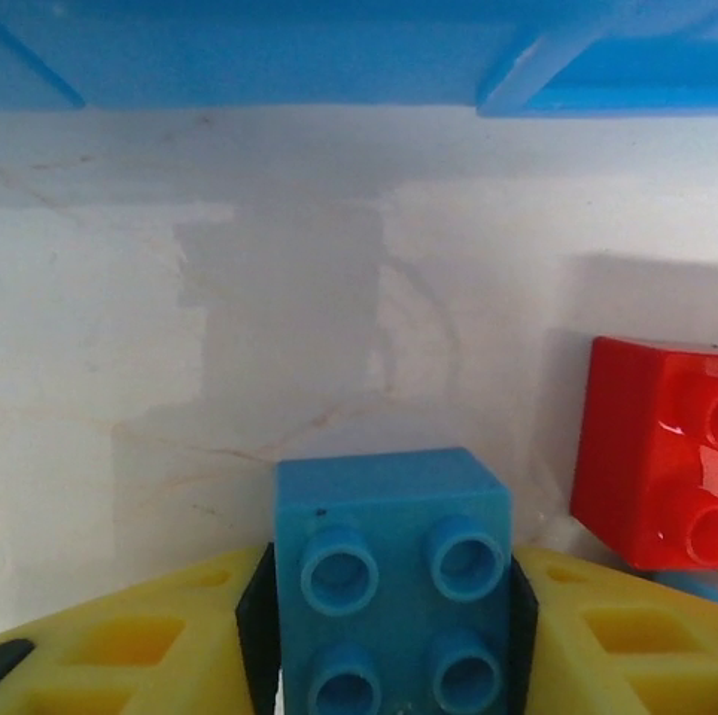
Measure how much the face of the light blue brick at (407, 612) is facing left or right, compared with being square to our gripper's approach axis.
10° right.
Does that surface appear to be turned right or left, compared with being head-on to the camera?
Right.
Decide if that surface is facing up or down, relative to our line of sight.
Down.
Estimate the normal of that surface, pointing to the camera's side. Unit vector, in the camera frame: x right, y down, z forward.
(0.11, 0.09, -0.99)
